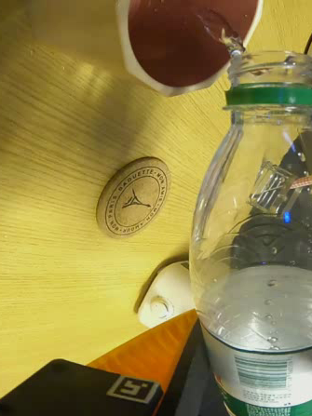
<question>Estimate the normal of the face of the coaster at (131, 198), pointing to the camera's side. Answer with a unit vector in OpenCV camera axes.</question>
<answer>(0.70, 0.43, -0.57)</answer>
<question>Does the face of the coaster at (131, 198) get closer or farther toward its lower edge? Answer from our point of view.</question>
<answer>farther</answer>
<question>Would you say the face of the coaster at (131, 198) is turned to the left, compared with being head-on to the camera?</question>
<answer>no</answer>
